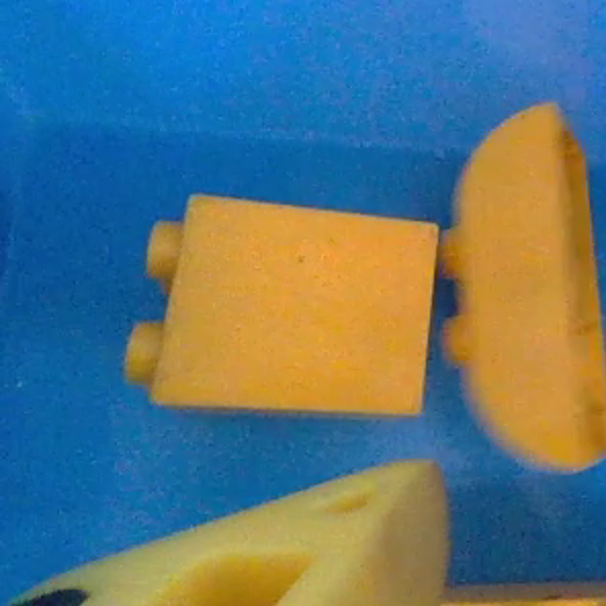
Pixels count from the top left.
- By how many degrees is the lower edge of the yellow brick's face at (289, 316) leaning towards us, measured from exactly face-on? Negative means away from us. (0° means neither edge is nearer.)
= 5
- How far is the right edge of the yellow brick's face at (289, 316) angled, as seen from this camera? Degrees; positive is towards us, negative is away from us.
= 1
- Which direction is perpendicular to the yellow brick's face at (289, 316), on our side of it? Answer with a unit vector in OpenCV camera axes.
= [-0.01, -0.11, -0.99]
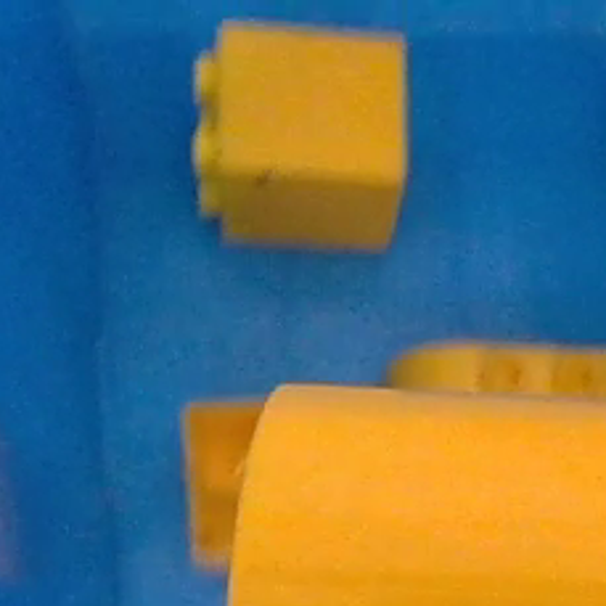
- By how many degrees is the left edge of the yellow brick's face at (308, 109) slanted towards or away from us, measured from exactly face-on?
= towards by 2°
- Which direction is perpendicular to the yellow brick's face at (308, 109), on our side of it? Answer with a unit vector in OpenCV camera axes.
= [0.01, -0.36, -0.93]
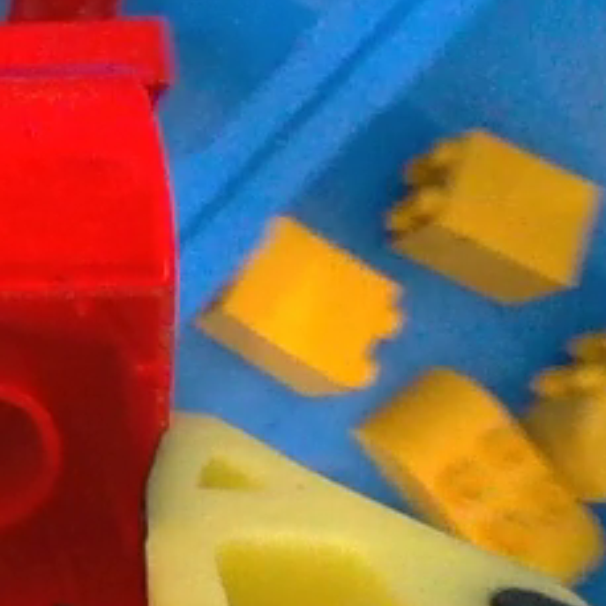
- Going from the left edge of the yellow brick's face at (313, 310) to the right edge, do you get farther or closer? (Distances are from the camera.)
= farther
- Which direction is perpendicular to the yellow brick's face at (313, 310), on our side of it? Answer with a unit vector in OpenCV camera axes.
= [0.33, -0.13, -0.94]
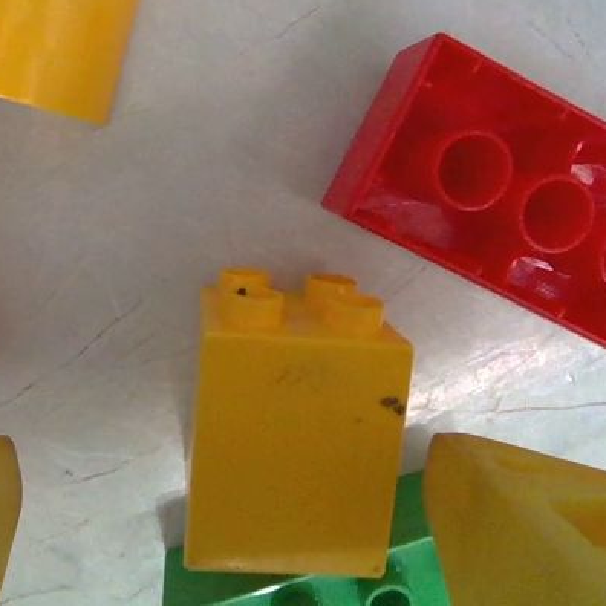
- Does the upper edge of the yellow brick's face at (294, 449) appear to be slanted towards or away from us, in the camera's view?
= towards
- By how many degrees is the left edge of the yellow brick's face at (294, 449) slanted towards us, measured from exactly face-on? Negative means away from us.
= 9
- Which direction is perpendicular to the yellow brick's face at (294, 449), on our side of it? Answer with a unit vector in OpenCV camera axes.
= [0.16, 0.22, -0.96]
